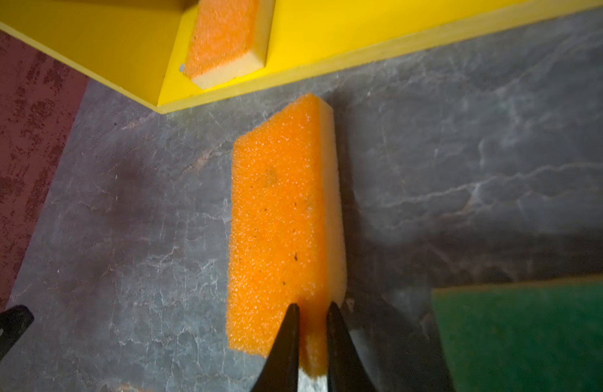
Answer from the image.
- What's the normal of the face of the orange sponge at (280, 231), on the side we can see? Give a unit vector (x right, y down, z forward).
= [-0.60, -0.18, -0.78]
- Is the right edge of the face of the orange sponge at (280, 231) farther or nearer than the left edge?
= Nearer
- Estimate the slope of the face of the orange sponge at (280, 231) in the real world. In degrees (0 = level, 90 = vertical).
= 8°
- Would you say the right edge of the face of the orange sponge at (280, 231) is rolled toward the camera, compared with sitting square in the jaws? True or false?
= True
